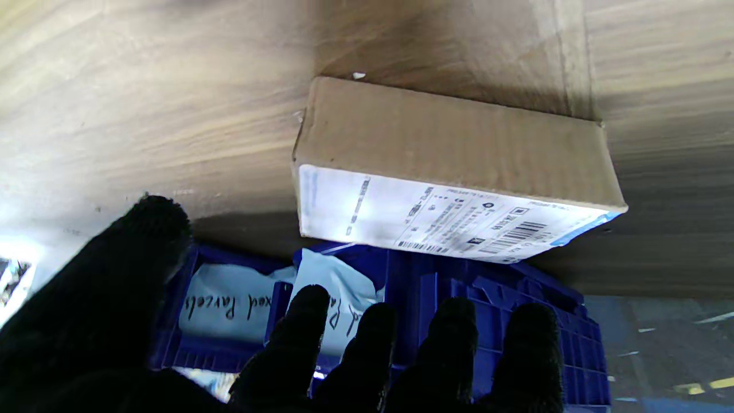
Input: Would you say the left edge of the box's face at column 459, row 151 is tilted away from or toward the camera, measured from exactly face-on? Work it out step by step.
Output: Normal (right, down, forward): (0.14, -0.43, -0.89)
Result: toward the camera
